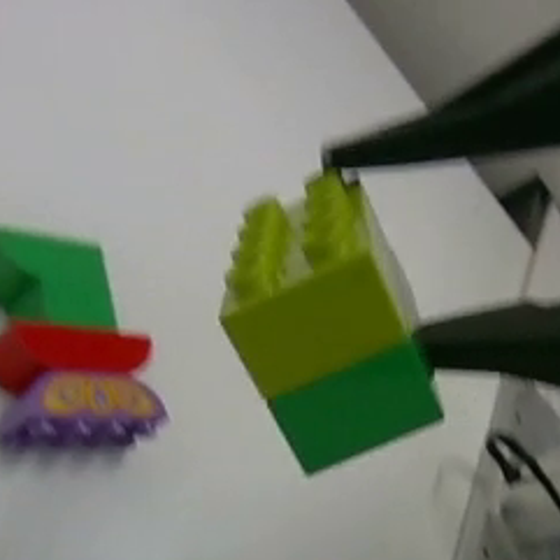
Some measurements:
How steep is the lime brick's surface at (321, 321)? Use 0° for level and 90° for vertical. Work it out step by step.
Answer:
Normal (right, down, forward): (-0.04, 0.32, -0.95)
Up: (0.65, -0.42, -0.64)
Result: 64 degrees
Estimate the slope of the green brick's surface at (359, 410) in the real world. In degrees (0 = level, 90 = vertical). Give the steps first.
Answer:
Normal (right, down, forward): (-0.04, 0.32, -0.95)
Up: (0.65, -0.42, -0.64)
Result: 64 degrees
